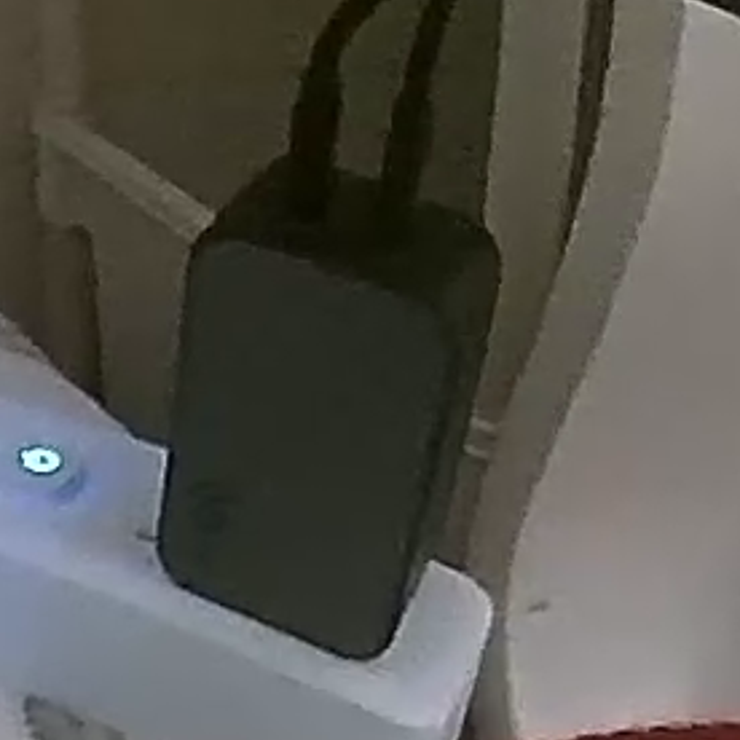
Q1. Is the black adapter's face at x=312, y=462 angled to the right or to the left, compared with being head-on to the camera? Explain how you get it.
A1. Normal (right, down, forward): (-0.25, 0.42, -0.87)
Result: Left

